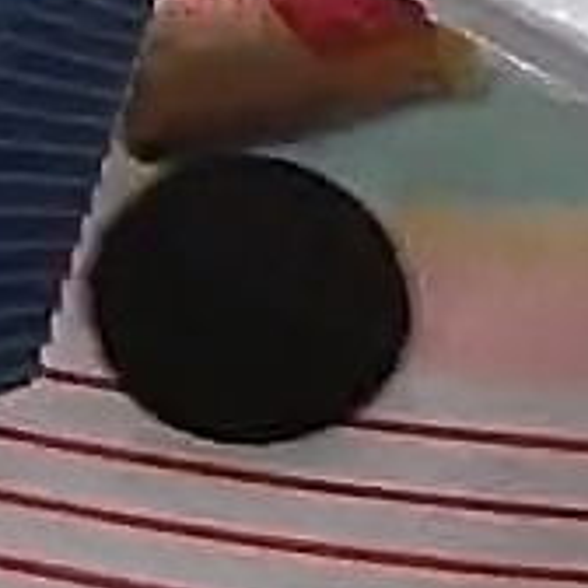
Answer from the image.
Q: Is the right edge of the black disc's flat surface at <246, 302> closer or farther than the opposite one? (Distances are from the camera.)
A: closer
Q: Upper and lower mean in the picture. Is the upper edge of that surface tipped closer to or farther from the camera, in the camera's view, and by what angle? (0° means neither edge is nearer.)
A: 1 degree closer
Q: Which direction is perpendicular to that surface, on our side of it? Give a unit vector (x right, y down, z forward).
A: (-0.12, 0.01, -0.99)
